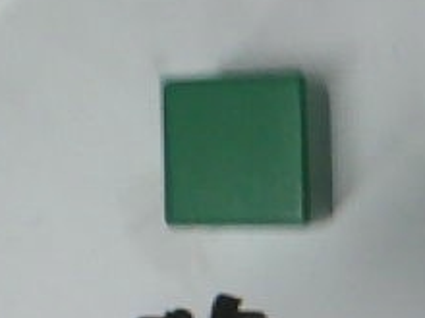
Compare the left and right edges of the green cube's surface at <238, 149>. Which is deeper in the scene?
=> The left edge.
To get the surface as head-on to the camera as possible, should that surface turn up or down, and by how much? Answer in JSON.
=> {"turn": "down", "degrees": 1}
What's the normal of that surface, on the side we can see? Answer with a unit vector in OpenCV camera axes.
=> x=-0.32, y=0.00, z=-0.95
